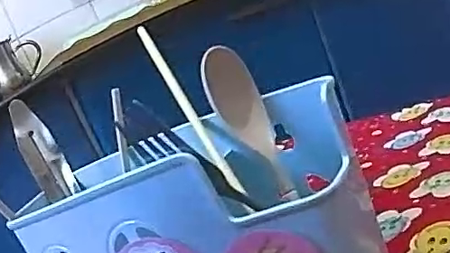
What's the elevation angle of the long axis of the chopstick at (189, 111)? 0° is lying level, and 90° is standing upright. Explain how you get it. Ends: lower (240, 196); upper (138, 26)
Axis, upper to lower (right, down, forward): (0.44, 0.69, -0.57)
Up: (-0.42, -0.89, -0.17)
Result: 45°
